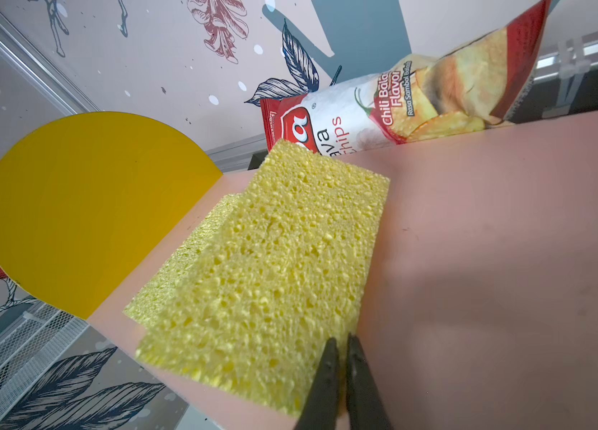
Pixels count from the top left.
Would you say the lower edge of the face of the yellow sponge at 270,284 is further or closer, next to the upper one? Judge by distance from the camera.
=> closer
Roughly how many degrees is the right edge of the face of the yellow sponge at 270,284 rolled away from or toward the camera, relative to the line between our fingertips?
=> 16° away
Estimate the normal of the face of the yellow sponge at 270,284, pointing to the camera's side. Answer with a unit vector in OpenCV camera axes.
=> (0.14, -0.58, -0.80)
